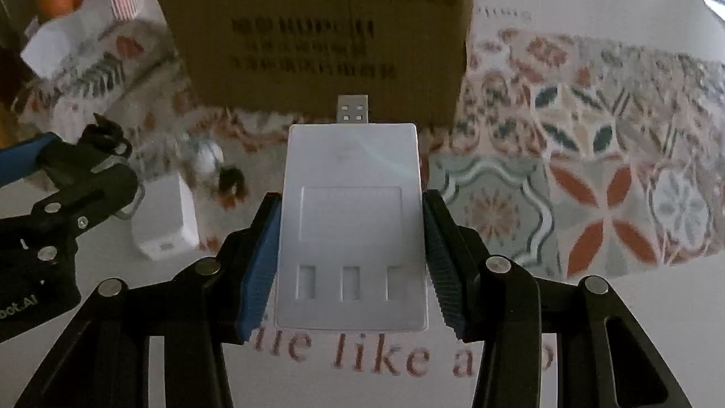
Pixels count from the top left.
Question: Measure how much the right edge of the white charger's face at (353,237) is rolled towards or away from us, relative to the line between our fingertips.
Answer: 4 degrees towards us

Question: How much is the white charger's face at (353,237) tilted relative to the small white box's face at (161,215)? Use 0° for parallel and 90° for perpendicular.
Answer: 15 degrees

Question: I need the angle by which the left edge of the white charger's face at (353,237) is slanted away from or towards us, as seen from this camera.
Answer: 3 degrees away from us

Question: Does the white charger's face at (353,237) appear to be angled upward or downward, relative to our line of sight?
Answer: upward

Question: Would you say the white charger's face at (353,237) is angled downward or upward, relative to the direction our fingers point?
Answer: upward

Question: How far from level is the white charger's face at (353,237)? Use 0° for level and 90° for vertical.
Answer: 15 degrees

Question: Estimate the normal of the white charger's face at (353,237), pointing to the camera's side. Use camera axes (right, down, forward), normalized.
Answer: (-0.03, -0.25, -0.97)

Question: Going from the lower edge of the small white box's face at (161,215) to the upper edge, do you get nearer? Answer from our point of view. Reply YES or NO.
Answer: NO

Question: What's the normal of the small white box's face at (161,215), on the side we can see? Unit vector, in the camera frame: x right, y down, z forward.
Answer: (-0.06, -0.48, -0.87)

